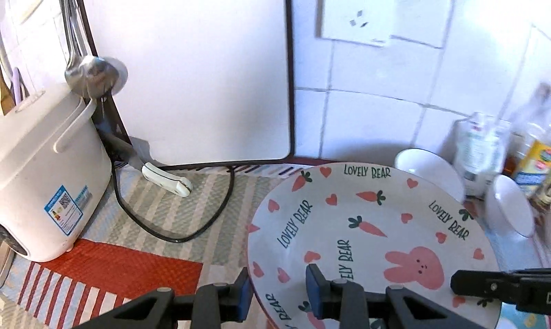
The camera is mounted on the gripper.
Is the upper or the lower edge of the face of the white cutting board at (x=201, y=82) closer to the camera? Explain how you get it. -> Normal (right, down, forward): x=-0.02, y=0.63, z=-0.77
Result: the upper edge
